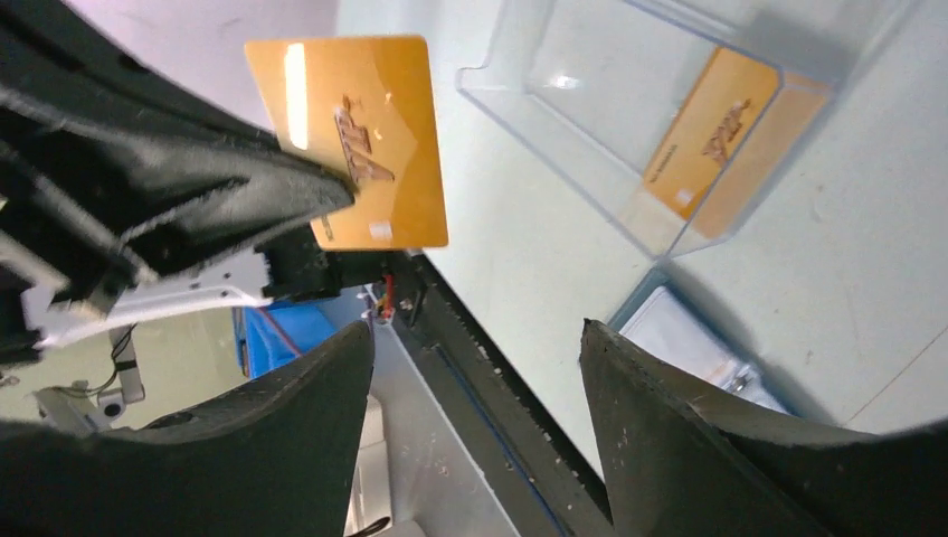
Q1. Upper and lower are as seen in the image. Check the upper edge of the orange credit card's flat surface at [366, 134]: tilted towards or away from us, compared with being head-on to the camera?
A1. towards us

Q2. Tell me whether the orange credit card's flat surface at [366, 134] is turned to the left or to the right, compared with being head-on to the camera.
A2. to the left

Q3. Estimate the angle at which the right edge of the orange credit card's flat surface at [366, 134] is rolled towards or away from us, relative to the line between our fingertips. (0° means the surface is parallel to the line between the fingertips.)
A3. 5° towards us

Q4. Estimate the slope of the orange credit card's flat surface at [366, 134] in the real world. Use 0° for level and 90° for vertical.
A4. 53°

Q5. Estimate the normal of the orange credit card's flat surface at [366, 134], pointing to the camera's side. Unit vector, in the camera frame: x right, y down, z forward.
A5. x=-0.10, y=0.66, z=-0.74

